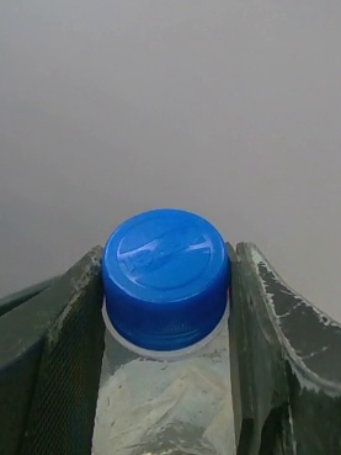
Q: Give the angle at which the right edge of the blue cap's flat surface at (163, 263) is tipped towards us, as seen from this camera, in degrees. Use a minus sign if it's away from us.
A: 4
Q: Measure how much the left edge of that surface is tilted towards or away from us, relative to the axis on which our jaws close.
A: Away by 1 deg.
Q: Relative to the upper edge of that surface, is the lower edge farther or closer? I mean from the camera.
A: Closer.
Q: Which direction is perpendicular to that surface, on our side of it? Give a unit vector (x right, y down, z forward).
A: [-0.05, -0.61, -0.79]
